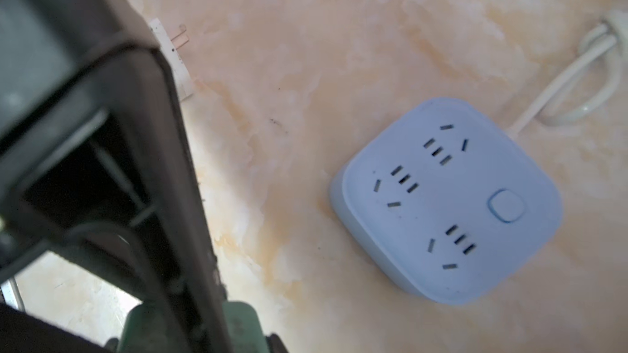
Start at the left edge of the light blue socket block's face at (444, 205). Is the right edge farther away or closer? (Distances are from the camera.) Farther away.
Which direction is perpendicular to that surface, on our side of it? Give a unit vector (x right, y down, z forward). (0.22, -0.20, -0.95)
